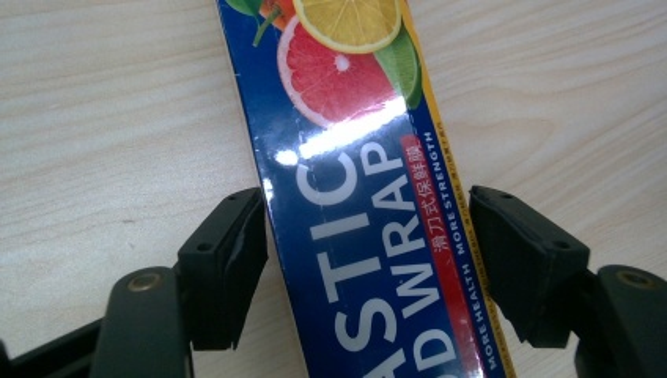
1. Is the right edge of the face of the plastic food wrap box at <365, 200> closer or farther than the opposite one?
Farther
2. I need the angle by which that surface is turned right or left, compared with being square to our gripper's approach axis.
Right by 9 degrees
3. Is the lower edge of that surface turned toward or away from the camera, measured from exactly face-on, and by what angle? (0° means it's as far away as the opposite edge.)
Toward by 5 degrees
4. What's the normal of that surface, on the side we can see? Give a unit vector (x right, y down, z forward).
(0.14, -0.12, -0.98)
